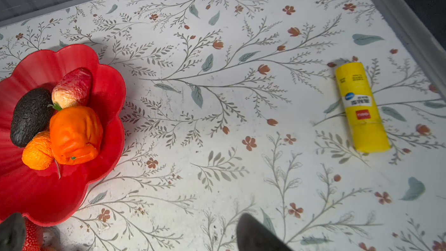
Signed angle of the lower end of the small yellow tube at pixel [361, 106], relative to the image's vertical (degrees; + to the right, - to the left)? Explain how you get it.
Ends: lower [374, 152]; upper [348, 63]
Result: 16

